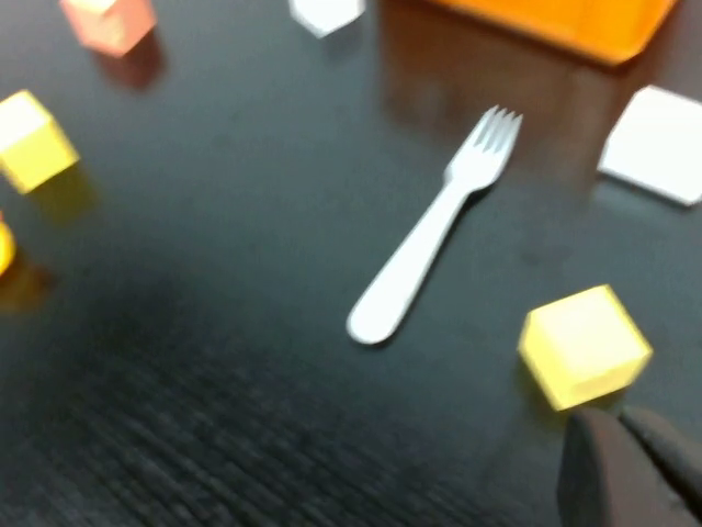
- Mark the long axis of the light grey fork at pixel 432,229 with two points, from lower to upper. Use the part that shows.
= 357,341 and 512,110
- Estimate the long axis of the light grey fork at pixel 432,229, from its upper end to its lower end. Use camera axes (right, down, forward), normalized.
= (-0.52, 0.71, -0.47)
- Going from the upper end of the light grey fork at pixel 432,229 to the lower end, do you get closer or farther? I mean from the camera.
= Closer
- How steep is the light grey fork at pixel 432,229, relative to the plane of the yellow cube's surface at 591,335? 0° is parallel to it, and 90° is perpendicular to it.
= 4°
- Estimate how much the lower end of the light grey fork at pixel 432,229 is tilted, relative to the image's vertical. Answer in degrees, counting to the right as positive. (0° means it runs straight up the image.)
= -34
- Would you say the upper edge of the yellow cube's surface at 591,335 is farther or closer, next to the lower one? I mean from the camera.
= Farther
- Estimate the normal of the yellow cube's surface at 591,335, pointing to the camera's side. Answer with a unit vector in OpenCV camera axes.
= (-0.08, -0.51, -0.85)
